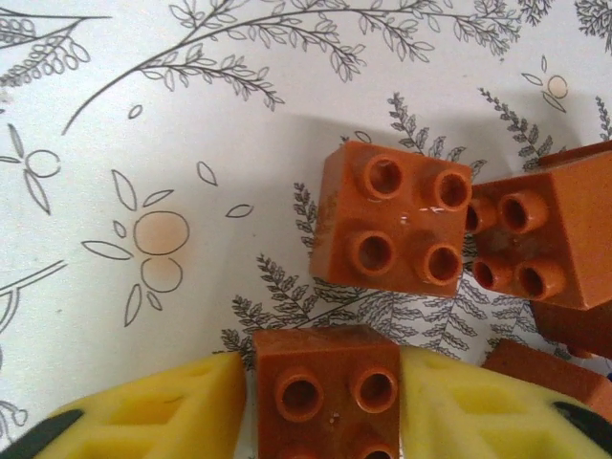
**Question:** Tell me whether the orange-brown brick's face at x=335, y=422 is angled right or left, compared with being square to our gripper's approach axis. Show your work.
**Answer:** Normal (right, down, forward): [0.13, 0.01, -0.99]
Fingers: [0.01, -0.43, 0.90]
Result: Right.

